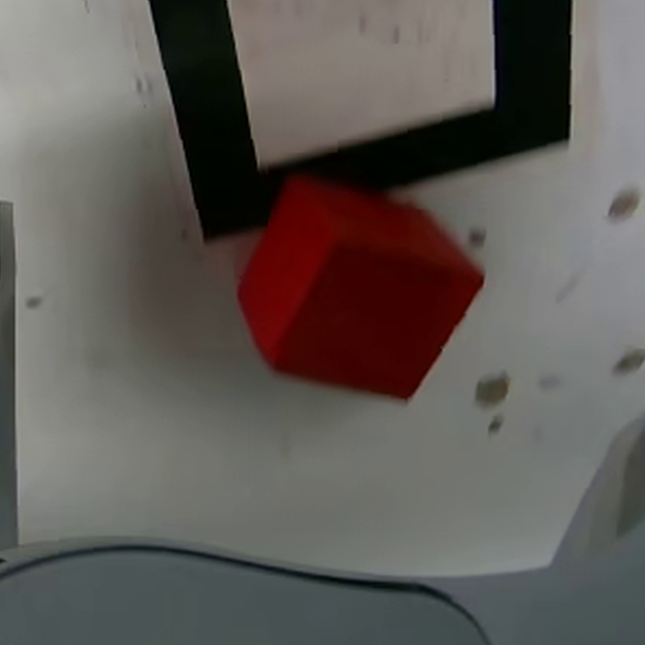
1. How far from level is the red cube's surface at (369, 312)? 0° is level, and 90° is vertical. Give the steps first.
Normal (right, down, forward): x=0.26, y=0.50, z=-0.83
Up: x=0.28, y=0.53, z=-0.80
Result: 2 degrees.
